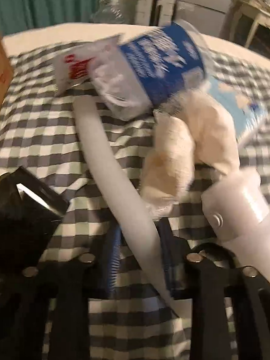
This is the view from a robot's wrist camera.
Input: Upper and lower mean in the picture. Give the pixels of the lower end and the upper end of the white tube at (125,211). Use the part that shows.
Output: (181,320) and (77,97)
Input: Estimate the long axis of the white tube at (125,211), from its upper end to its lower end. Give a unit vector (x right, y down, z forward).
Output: [0.42, 0.84, -0.33]
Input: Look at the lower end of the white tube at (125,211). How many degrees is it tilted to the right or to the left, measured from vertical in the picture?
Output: 25 deg right
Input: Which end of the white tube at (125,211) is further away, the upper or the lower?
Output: Upper
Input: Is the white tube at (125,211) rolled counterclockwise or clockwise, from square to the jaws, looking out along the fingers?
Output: CCW
